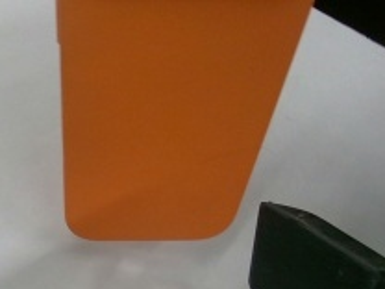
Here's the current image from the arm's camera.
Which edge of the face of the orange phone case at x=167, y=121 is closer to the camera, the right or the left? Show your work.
Normal (right, down, forward): (0.17, 0.54, -0.82)
Result: Left.

